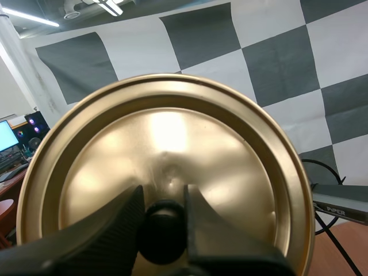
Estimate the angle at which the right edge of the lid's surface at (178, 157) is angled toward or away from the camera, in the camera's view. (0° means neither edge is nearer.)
toward the camera by 3°

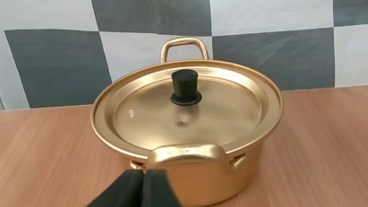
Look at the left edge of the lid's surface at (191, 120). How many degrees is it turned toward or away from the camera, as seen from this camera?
away from the camera by 2°

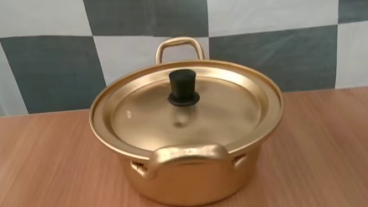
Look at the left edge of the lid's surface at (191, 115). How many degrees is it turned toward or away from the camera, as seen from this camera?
away from the camera by 2°

